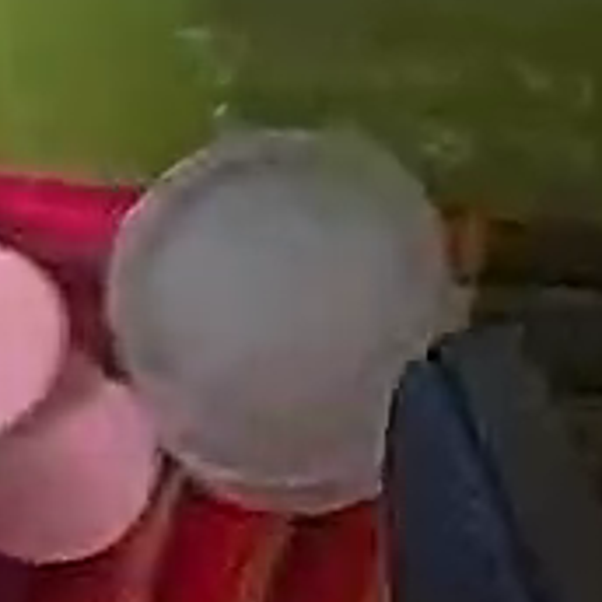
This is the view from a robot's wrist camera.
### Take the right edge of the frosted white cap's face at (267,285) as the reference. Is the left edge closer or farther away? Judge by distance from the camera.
farther away

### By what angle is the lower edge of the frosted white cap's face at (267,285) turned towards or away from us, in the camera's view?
28° towards

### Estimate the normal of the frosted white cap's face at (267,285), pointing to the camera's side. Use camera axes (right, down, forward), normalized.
(-0.18, -0.46, -0.87)

